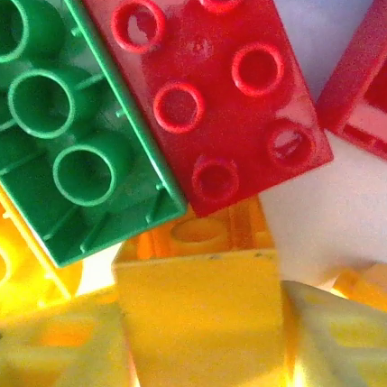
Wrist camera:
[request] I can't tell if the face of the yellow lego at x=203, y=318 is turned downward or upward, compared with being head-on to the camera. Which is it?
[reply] down
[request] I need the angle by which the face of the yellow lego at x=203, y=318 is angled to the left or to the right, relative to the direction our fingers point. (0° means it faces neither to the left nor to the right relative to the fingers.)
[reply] left by 1 degree
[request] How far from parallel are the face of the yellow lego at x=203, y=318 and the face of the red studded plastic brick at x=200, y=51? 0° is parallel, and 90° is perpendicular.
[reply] 3 degrees
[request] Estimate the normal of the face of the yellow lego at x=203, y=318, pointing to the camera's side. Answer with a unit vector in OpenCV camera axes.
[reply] (-0.06, 0.32, -0.95)
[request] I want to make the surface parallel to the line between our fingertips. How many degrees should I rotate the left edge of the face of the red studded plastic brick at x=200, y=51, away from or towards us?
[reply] 0 degrees
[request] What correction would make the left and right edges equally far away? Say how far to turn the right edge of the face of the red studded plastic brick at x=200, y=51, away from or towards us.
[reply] turn it away from us by 2 degrees
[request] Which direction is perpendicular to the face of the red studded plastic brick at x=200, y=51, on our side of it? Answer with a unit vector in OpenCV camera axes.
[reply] (-0.05, 0.36, -0.93)
